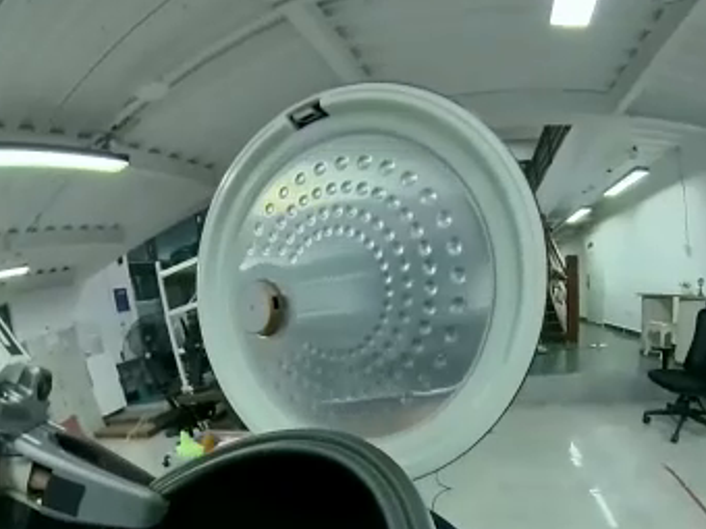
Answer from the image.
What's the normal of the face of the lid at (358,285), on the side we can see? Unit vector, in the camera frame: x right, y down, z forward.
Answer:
(-0.52, -0.09, -0.85)
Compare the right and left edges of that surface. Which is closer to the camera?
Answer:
the right edge
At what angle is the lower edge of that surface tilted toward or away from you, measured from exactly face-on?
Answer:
2 degrees toward me
